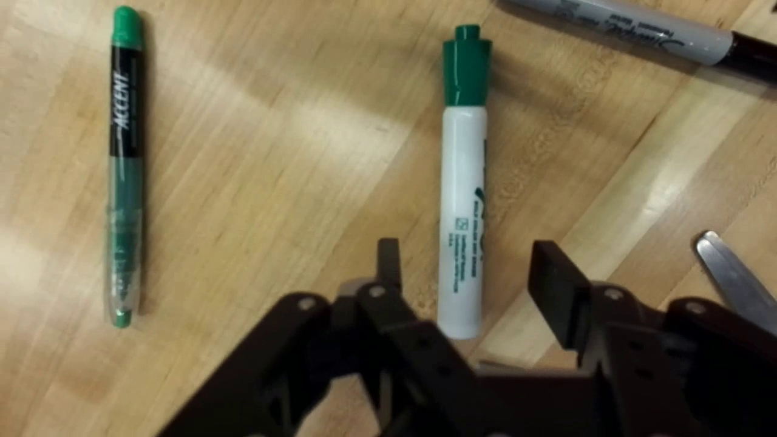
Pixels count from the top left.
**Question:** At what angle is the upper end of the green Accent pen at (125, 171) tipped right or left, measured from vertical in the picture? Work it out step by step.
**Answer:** Ends: upper (130, 7); lower (122, 328)
Result: 1° right

